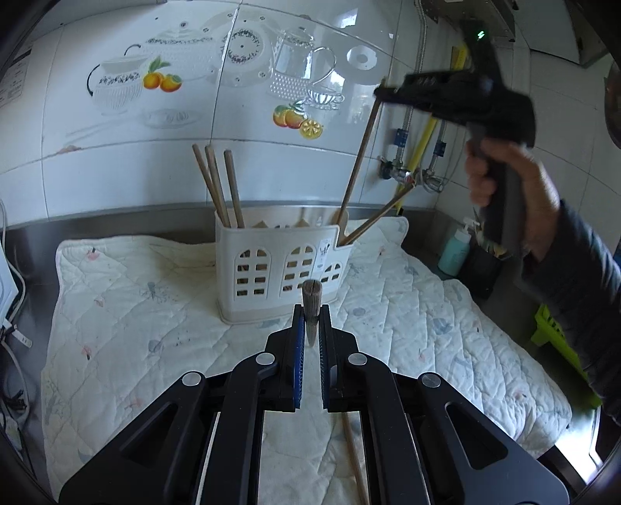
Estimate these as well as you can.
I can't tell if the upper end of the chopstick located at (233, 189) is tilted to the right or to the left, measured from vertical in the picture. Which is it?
Left
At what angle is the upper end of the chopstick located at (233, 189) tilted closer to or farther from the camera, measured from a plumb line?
Closer by 26 degrees
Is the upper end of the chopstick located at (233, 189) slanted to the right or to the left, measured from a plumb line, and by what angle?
Left by 12 degrees
